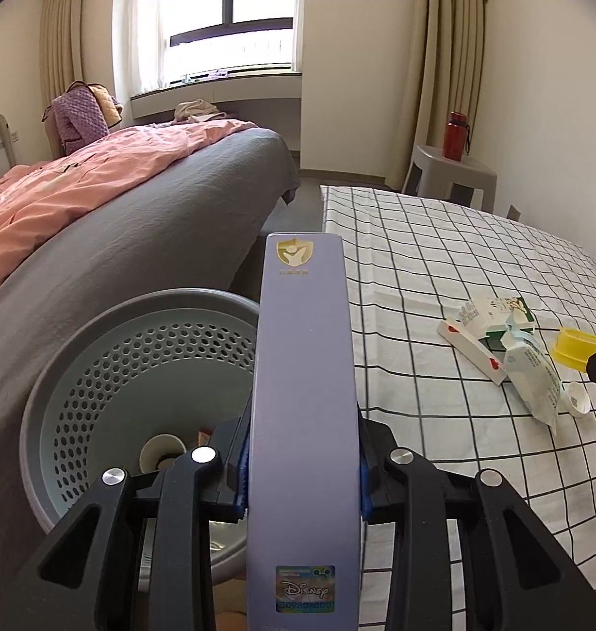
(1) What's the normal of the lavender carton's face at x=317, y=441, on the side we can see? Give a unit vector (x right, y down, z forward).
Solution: (0.00, -0.56, -0.83)
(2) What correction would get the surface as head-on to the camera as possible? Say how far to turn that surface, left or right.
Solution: turn it left by 3 degrees
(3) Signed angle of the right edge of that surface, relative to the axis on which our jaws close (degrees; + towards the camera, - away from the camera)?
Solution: 0
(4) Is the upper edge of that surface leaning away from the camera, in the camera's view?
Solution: yes
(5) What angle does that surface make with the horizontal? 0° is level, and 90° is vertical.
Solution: 12 degrees
